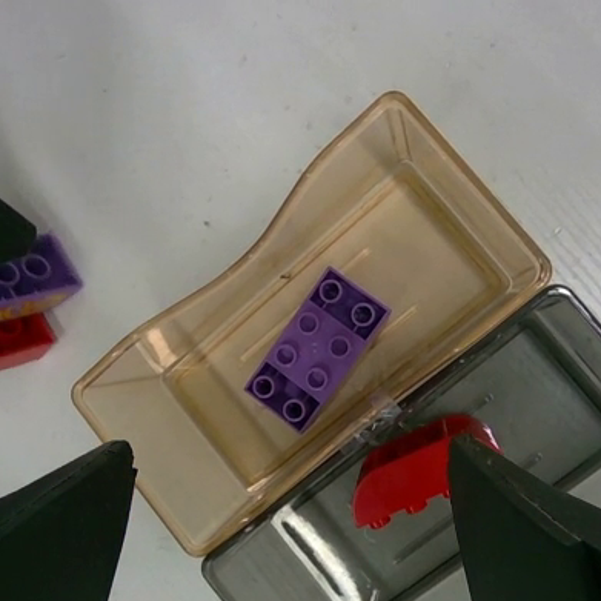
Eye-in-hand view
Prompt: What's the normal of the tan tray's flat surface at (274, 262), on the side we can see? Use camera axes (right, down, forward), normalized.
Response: [-0.24, -0.03, -0.97]

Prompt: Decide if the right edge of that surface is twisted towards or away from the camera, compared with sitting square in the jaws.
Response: towards the camera

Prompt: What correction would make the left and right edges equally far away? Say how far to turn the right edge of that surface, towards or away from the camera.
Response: turn it 16 deg away from the camera

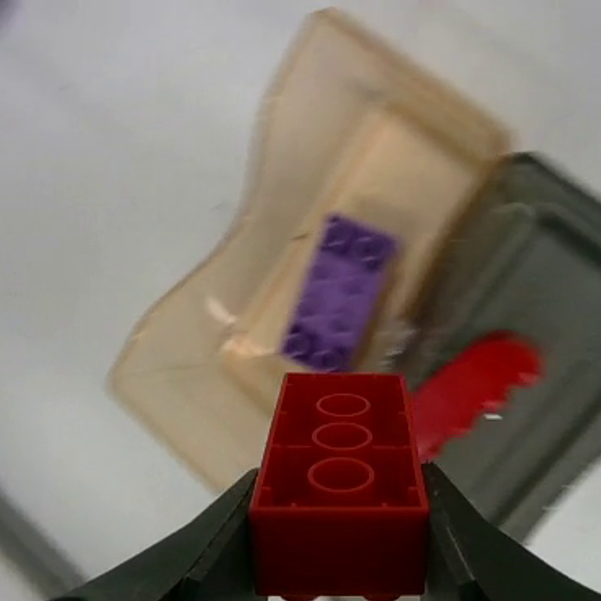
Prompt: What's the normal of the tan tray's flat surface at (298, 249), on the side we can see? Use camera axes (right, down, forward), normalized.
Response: [-0.46, 0.00, -0.89]

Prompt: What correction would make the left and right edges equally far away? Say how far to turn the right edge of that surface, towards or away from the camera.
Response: turn it 27 deg away from the camera

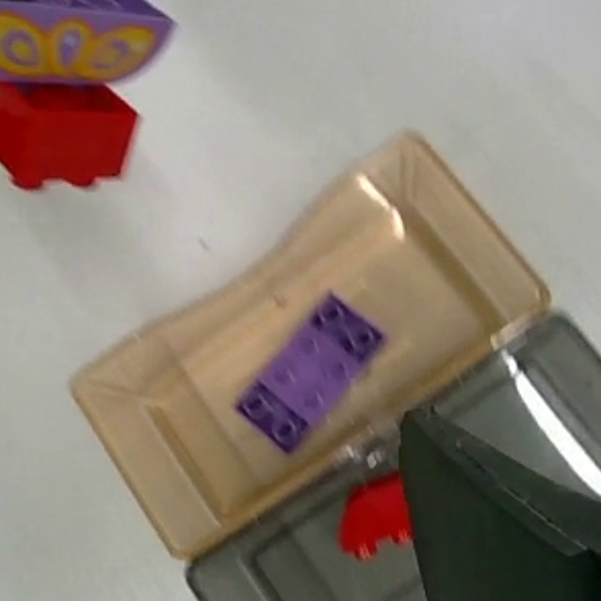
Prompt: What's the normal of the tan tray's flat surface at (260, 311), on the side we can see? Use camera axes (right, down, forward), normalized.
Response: [-0.13, -0.17, -0.98]

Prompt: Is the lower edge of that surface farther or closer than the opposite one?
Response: closer

